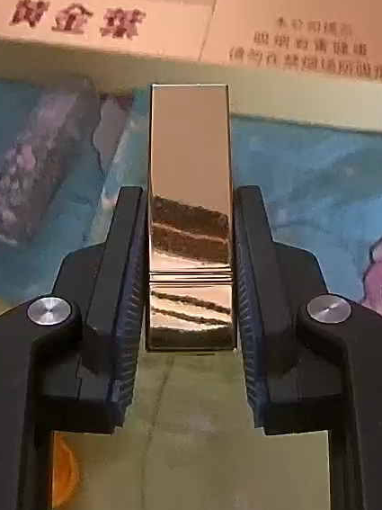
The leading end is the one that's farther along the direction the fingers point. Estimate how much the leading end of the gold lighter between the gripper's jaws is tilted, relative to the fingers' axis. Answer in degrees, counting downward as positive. -41
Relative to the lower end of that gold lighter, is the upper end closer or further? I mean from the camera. further
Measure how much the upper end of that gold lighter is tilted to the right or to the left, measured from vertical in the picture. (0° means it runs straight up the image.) 0 degrees
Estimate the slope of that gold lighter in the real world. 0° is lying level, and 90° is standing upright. 8 degrees
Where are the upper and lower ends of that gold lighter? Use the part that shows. [189, 84] and [190, 351]
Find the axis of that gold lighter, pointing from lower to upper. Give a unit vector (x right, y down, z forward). x=0.00, y=-0.97, z=0.24
